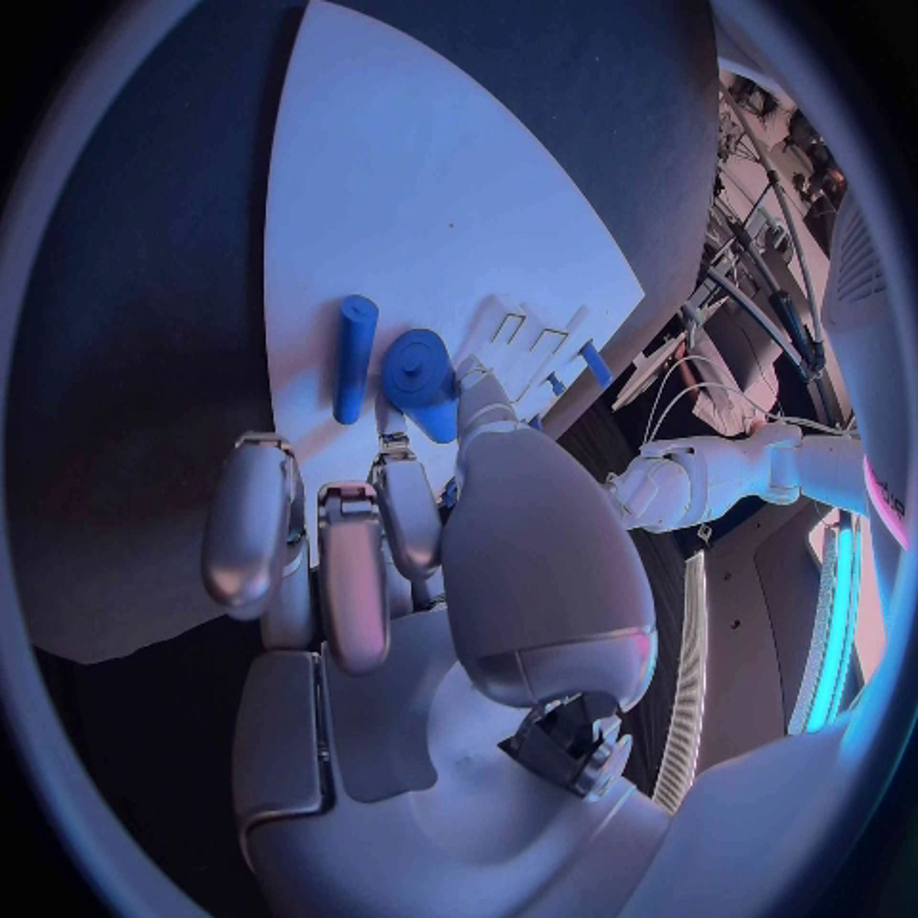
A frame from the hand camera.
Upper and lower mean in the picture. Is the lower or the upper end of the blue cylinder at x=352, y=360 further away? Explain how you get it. Ends: upper x=362, y=296; lower x=344, y=424
Axis, lower to upper (right, down, forward): x=0.42, y=-0.52, z=-0.75
Result: The lower end.
